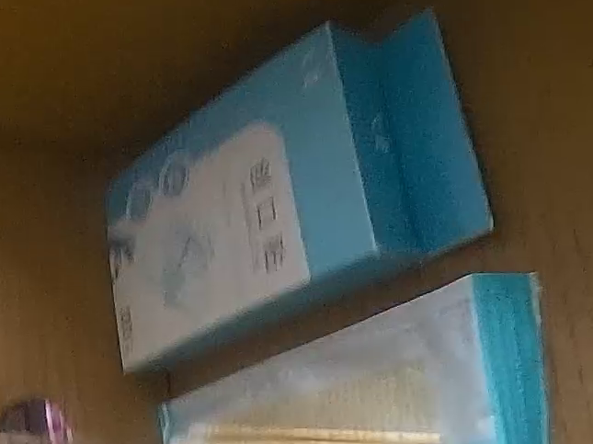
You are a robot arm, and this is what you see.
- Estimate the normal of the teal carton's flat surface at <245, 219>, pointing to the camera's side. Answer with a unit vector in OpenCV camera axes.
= [-0.66, -0.13, -0.74]
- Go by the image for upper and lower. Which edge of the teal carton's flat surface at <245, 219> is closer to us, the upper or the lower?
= lower
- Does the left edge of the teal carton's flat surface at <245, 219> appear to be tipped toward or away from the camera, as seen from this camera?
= away
